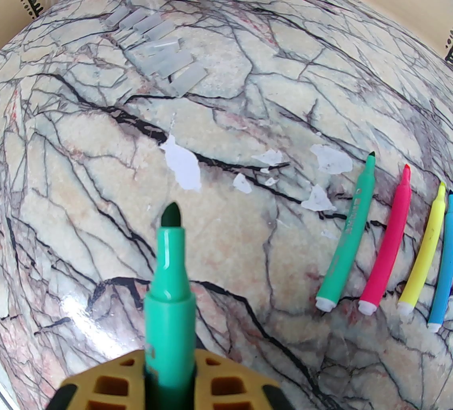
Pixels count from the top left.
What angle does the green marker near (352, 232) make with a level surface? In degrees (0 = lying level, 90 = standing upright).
0°
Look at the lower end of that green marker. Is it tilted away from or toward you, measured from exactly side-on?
toward
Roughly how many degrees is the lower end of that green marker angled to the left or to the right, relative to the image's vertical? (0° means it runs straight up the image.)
left by 18°
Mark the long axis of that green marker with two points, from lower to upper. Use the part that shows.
(321, 310) and (371, 151)
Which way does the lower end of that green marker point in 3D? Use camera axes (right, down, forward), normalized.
(-0.46, 0.84, -0.29)
